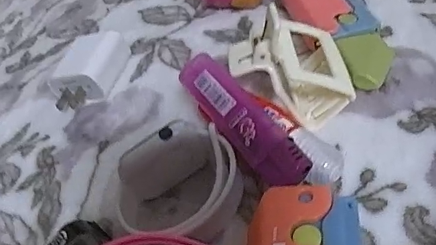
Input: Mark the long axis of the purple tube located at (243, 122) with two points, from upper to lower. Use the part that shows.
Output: (188, 60) and (296, 186)
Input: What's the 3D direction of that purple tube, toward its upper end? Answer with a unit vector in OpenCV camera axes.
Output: [-0.51, -0.65, 0.57]
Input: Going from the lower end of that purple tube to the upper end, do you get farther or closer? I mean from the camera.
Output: Farther.
